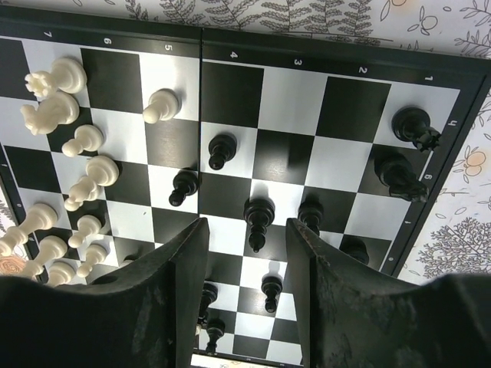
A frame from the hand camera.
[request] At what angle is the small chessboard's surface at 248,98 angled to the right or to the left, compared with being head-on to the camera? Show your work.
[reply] Normal (right, down, forward): [-0.12, 0.49, -0.86]
Result: To the left by 6°
